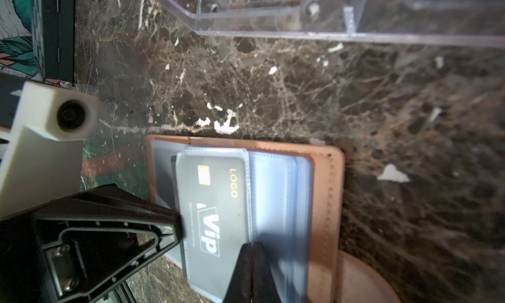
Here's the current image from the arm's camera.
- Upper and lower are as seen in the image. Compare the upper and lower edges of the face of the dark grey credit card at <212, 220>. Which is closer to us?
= upper
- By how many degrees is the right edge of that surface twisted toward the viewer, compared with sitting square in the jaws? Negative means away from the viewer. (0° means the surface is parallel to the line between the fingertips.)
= 28
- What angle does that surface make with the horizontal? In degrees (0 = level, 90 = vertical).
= 8°
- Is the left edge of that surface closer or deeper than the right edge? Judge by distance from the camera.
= deeper
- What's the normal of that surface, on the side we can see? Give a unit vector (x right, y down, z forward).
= (-0.47, 0.12, -0.88)
